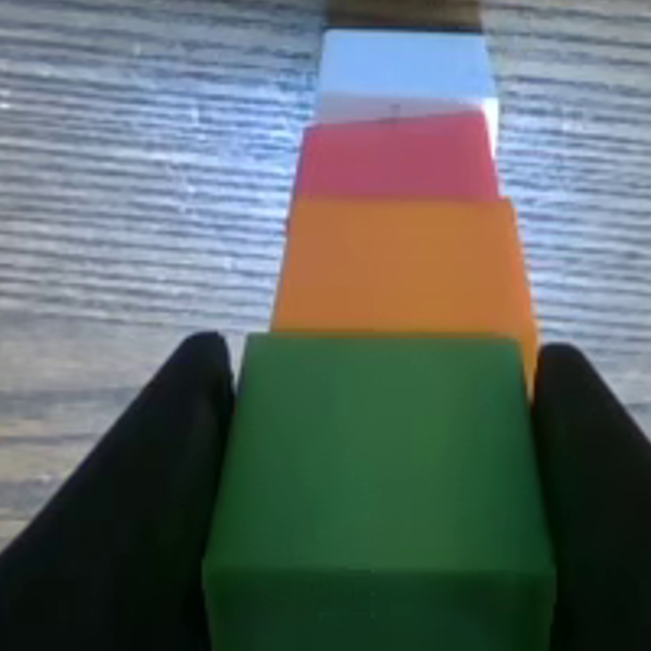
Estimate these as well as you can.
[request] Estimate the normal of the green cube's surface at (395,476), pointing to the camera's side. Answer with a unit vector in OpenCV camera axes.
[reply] [-0.03, -0.71, -0.70]
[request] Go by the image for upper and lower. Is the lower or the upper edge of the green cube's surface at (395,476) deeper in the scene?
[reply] The upper edge.
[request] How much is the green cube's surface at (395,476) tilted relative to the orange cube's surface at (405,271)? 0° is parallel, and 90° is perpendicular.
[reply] 3 degrees.
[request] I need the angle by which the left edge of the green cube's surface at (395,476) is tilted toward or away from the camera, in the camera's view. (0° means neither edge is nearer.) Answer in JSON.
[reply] {"direction": "none", "degrees": 0}
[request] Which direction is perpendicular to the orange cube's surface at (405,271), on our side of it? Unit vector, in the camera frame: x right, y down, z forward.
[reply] [-0.05, -0.74, -0.67]
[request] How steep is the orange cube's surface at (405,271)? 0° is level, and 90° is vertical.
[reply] 83 degrees.
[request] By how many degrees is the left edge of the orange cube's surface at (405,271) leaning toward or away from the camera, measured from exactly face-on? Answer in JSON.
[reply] {"direction": "away", "degrees": 1}
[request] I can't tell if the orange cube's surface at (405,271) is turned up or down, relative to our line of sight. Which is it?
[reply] Up.
